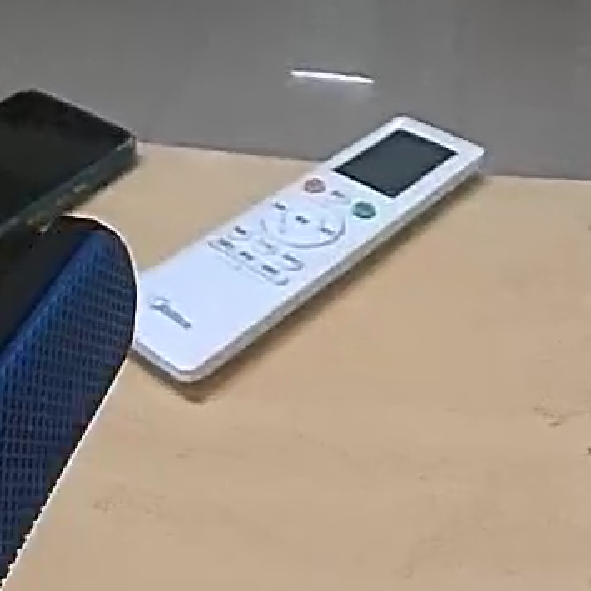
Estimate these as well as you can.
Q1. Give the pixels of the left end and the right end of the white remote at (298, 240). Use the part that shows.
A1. (136, 356) and (460, 120)

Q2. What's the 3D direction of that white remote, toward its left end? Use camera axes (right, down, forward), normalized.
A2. (-0.63, 0.50, -0.59)

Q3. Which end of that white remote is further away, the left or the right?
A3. the right end

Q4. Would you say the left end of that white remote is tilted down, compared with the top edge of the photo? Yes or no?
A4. yes

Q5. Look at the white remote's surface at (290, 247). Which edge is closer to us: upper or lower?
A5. the lower edge

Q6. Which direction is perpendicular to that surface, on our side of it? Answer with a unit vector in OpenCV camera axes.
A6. (0.06, -0.73, -0.68)

